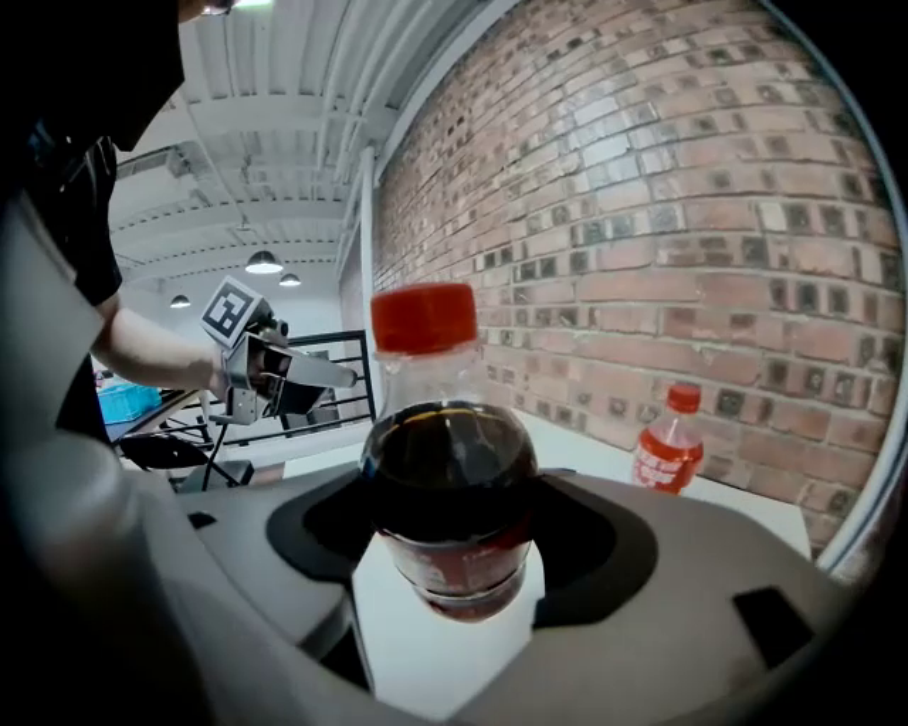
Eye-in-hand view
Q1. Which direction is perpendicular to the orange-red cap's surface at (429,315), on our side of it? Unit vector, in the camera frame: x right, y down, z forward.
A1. (0.05, 0.08, -0.99)

